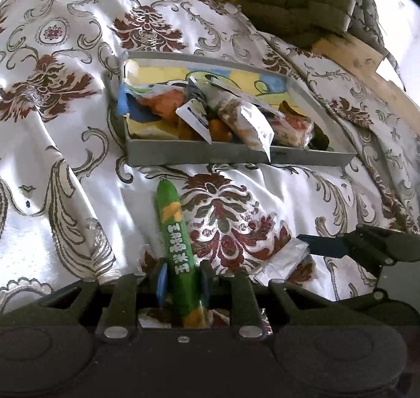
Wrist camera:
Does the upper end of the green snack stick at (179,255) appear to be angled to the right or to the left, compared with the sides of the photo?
To the left.

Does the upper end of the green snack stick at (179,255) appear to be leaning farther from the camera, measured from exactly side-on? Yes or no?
Yes.

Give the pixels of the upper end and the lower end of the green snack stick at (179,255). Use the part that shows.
(164,180) and (194,329)

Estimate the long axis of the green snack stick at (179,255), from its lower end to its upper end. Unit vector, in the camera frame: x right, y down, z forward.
[-0.25, -0.74, 0.62]

